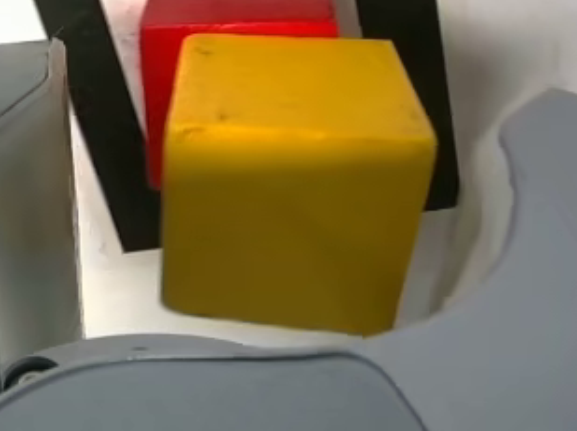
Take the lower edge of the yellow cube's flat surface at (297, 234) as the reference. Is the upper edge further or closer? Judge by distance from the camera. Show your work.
Normal (right, down, forward): (0.13, 0.51, -0.85)
Result: closer
